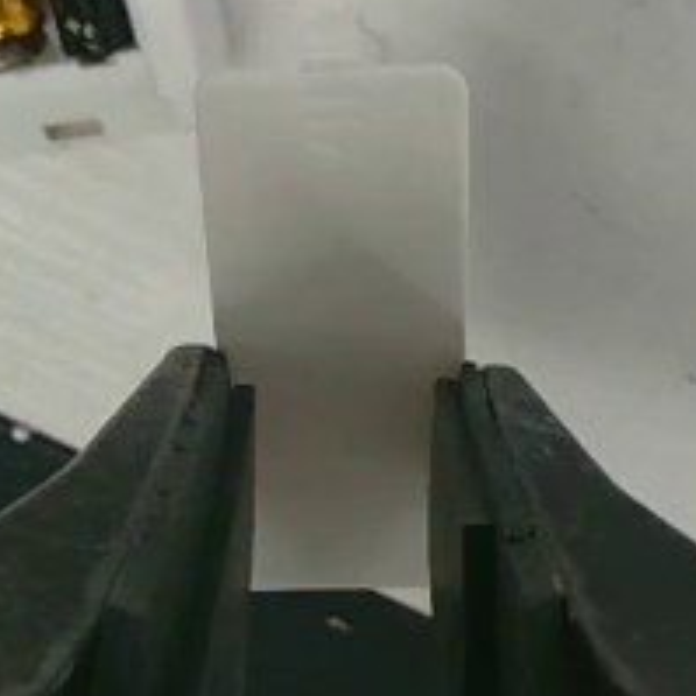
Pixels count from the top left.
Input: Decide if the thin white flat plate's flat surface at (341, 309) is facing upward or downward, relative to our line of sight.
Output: down
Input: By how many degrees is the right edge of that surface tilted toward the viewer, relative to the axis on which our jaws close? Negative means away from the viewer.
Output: 1
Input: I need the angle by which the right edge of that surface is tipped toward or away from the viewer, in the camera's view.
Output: toward by 2°
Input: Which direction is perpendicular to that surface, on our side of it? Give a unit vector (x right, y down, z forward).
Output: (-0.03, 0.59, -0.81)
